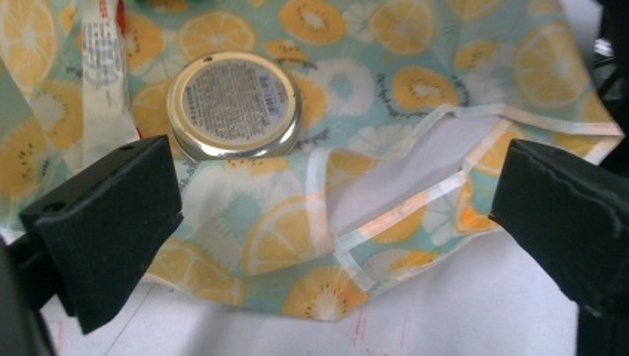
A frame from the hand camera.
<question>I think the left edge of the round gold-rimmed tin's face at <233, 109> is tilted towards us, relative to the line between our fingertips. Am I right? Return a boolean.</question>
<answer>true</answer>
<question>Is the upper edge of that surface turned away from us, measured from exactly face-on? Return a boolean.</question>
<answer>true</answer>
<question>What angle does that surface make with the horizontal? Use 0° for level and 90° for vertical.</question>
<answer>0 deg</answer>
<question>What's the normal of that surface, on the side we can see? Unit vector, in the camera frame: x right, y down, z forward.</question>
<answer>(0.16, -0.39, -0.91)</answer>
